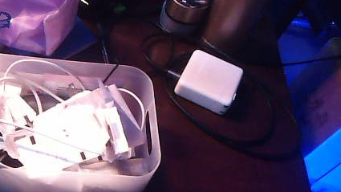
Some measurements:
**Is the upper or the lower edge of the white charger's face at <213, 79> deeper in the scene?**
the upper edge

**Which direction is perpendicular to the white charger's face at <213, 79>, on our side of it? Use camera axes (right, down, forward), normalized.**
x=0.27, y=-0.62, z=-0.74

